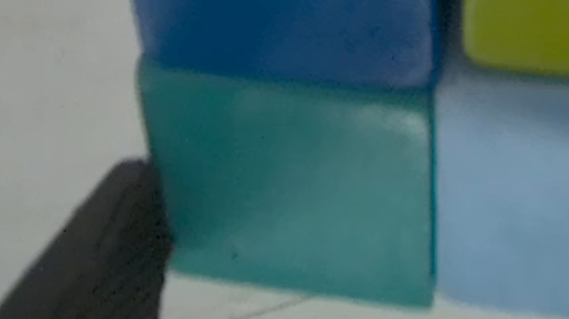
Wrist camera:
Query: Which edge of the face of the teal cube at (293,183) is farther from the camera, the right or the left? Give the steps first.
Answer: Normal (right, down, forward): x=-0.27, y=0.73, z=-0.63
Result: The left edge
